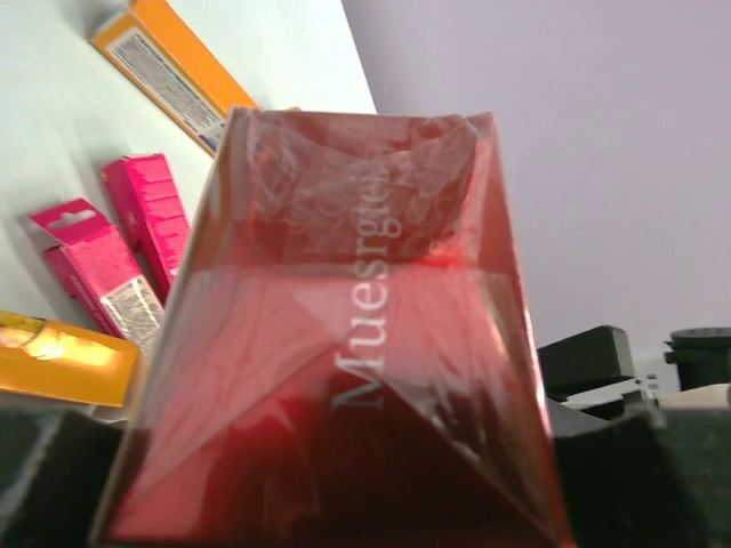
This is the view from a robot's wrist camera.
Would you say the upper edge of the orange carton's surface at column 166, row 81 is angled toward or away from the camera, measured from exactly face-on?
Toward
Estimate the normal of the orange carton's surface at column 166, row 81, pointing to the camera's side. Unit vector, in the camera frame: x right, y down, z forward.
x=-0.07, y=0.83, z=-0.55
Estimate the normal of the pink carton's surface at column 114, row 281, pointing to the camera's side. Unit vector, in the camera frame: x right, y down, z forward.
x=0.86, y=-0.17, z=-0.49
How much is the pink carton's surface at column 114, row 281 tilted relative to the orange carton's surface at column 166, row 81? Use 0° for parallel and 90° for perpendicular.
86 degrees
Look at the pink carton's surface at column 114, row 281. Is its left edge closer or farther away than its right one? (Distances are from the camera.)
Closer
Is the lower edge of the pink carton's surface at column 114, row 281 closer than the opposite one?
Yes
